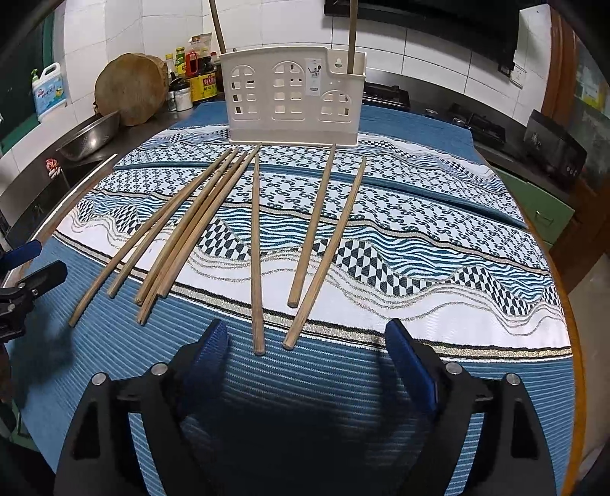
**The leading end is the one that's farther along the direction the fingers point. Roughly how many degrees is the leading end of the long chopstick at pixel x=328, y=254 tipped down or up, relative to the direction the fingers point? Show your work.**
Ends: upper x=367, y=158; lower x=287, y=349
Axis, lower to upper (right, down, forward): (0.36, -0.68, 0.64)
Fingers: (-0.01, -0.21, 0.98)
Result: 35° up

